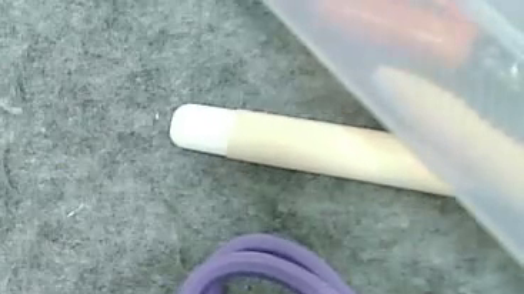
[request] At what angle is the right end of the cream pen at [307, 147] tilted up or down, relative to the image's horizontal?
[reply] 10 degrees down
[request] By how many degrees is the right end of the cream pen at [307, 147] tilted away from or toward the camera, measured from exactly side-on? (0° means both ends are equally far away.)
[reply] 7 degrees away
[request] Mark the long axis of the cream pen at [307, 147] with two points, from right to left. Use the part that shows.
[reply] [460, 175] and [171, 122]
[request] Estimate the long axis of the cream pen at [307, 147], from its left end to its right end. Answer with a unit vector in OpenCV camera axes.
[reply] [0.97, 0.22, 0.05]
